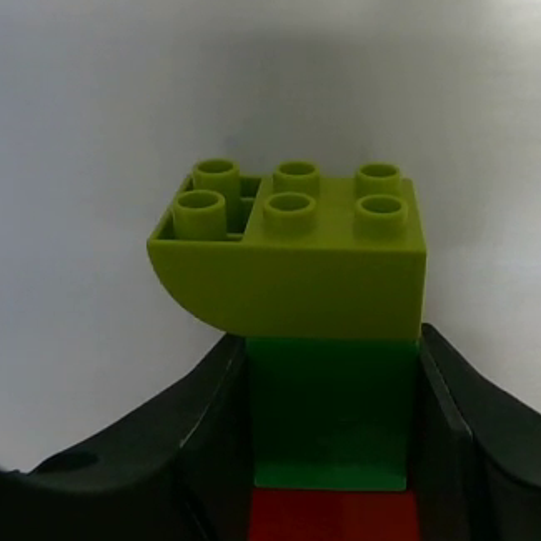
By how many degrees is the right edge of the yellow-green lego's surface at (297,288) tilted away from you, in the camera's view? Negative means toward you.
-7
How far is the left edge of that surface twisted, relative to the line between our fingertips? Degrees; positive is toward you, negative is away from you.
-2
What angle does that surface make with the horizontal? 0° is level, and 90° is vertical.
10°
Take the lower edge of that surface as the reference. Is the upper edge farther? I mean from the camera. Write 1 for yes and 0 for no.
0
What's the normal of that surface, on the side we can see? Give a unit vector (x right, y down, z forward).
(-0.12, 0.61, -0.79)
